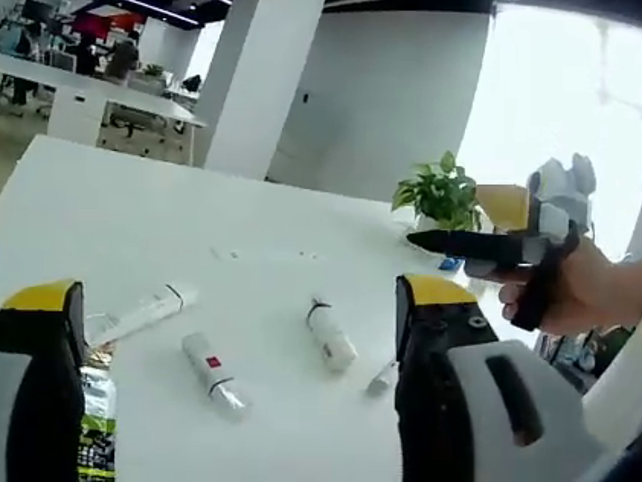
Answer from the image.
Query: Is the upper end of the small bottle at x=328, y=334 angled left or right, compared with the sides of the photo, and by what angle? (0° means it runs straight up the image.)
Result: left by 28°
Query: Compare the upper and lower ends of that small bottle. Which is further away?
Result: the upper end
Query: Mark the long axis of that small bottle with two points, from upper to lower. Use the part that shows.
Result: x=310, y=298 and x=347, y=368
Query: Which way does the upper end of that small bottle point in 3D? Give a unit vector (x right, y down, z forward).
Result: x=-0.36, y=-0.49, z=0.79
